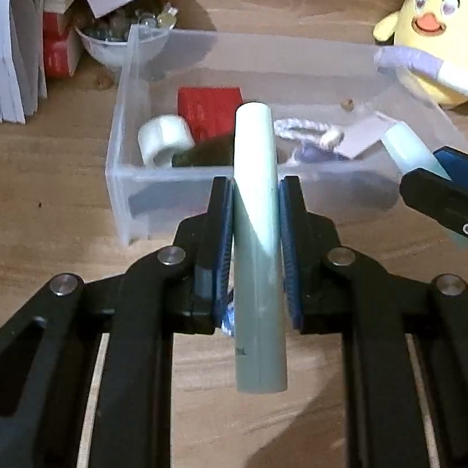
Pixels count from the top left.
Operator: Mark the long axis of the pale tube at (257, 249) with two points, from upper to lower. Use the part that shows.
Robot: (254, 102) and (260, 393)
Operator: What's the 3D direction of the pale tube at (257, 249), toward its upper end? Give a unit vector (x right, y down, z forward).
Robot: [0.01, -0.96, 0.28]
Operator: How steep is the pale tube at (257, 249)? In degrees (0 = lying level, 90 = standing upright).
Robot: 15°
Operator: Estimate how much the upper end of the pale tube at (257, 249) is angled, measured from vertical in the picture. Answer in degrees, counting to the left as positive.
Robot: 1
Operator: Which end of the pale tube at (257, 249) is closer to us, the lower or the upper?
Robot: the lower end
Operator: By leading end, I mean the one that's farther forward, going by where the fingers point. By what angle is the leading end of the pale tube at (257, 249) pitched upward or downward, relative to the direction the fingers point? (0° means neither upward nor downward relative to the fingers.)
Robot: upward by 37°
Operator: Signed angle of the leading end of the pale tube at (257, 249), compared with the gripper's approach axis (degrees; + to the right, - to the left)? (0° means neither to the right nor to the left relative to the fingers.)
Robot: -1
